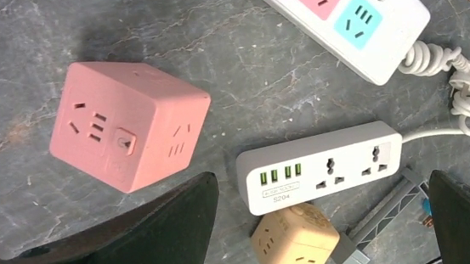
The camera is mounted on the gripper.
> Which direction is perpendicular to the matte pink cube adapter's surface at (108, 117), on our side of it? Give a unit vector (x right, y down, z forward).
x=-0.42, y=0.14, z=-0.90
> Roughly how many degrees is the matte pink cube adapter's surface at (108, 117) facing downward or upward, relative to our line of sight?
Down by 8 deg
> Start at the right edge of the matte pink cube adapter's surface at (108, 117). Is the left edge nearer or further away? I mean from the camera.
Further away
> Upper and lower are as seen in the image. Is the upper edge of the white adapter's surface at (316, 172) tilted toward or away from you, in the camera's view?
Toward
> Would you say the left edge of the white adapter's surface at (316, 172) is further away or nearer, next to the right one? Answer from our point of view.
Nearer
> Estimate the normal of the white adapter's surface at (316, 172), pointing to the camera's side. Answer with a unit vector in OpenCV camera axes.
x=0.25, y=0.39, z=-0.89
